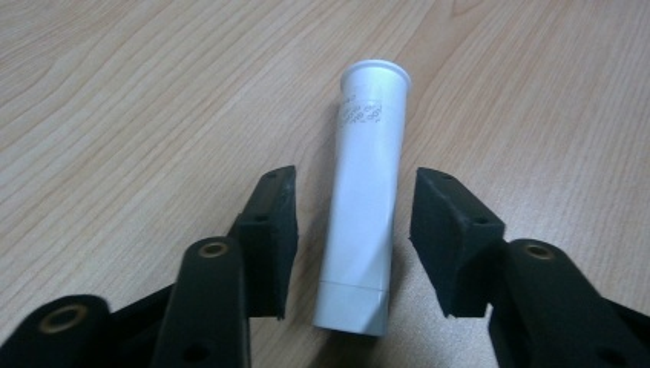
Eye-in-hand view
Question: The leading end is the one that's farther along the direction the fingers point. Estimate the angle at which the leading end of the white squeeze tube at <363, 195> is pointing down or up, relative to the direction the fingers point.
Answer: up by 51°

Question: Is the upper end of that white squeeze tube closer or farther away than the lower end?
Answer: farther away

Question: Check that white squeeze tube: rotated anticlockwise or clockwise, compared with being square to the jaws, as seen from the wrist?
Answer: clockwise

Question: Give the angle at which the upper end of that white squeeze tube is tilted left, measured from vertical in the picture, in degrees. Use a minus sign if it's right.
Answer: -6

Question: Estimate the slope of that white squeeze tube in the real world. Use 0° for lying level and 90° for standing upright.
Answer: 4°

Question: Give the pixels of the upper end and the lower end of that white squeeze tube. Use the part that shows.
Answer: <378, 60> and <348, 331>

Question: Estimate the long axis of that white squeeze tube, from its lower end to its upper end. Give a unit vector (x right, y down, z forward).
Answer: (0.15, -0.93, 0.35)

